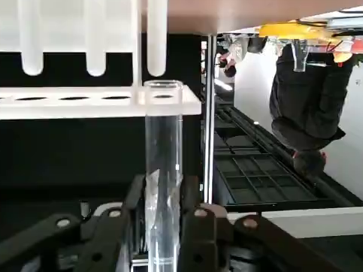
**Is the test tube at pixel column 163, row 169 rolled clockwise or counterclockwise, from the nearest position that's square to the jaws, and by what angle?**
clockwise by 2°

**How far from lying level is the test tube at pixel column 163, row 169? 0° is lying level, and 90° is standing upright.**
83°

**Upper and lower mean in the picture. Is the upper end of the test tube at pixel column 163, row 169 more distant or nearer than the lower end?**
nearer

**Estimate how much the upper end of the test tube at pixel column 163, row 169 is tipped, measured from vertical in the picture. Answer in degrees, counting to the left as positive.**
-2

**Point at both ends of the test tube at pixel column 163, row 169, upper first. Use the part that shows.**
column 166, row 80 and column 161, row 271

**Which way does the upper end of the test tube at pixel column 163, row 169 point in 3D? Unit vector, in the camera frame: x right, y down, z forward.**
[0.03, -0.98, -0.18]

